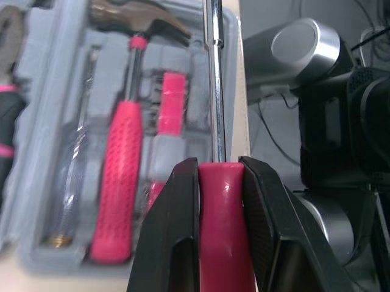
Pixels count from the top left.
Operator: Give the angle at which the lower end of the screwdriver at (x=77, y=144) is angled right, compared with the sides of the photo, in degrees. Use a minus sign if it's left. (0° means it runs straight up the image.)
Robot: -9
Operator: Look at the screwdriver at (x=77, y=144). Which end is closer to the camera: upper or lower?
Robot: The lower end
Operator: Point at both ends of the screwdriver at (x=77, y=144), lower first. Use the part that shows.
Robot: (x=60, y=247) and (x=94, y=46)
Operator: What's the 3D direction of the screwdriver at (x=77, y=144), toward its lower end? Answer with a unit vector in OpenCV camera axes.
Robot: (-0.07, 0.98, -0.19)
